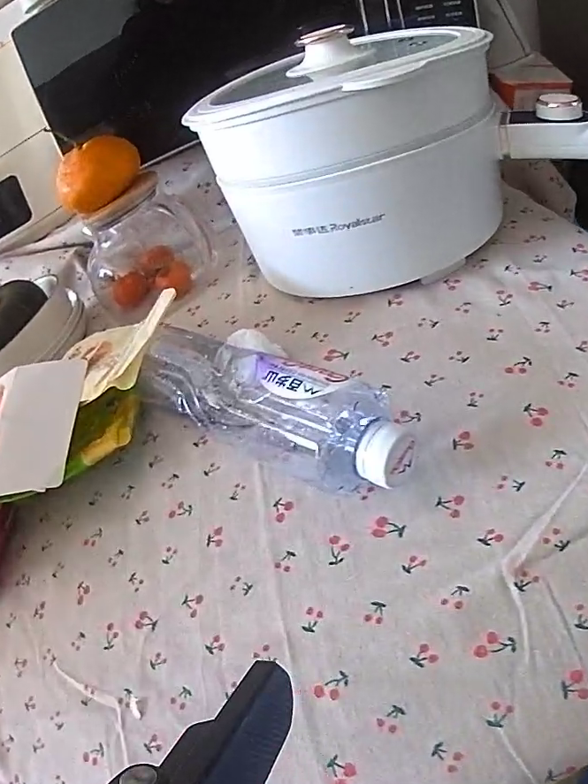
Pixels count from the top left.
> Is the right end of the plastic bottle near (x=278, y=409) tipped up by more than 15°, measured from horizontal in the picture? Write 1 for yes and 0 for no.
0
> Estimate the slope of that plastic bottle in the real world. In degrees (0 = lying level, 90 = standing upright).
7°
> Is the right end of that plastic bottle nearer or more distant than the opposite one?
Nearer
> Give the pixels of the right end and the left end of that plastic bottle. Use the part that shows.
(x=410, y=467) and (x=146, y=353)
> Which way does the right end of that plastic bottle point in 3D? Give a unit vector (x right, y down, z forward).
[0.74, 0.31, -0.60]
